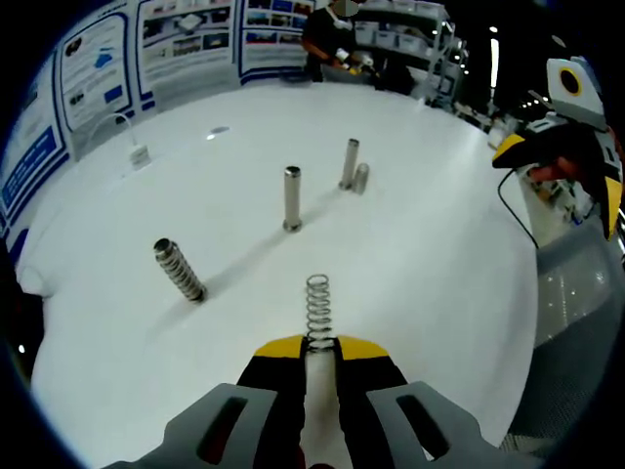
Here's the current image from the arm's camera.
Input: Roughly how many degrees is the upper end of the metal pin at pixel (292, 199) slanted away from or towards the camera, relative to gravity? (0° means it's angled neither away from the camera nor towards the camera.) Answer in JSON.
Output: {"direction": "none", "degrees": 0}
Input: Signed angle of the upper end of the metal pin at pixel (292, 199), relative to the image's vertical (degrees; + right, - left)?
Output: 0
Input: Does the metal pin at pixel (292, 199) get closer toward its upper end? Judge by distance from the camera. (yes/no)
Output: yes
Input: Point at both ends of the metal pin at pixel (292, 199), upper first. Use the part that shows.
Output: (292, 166) and (292, 232)
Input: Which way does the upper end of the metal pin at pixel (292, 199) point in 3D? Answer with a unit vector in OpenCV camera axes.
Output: x=0.06, y=-0.67, z=-0.74
